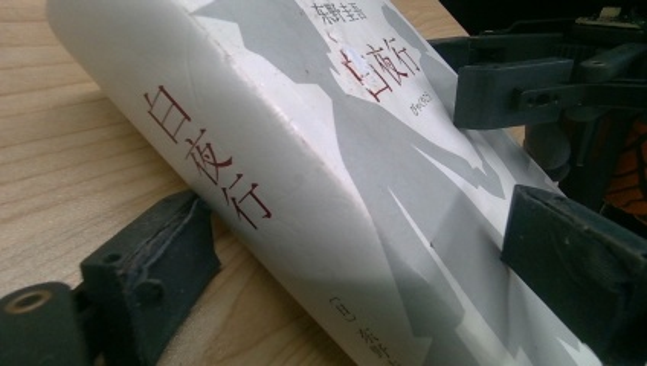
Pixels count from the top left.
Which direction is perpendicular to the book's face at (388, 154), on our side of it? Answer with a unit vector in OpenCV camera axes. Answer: [0.58, -0.43, -0.69]
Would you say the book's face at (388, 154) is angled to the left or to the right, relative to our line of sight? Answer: right
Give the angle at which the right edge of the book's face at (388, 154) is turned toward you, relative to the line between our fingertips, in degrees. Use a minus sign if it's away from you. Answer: -35
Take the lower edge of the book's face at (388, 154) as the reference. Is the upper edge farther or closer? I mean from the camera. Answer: farther
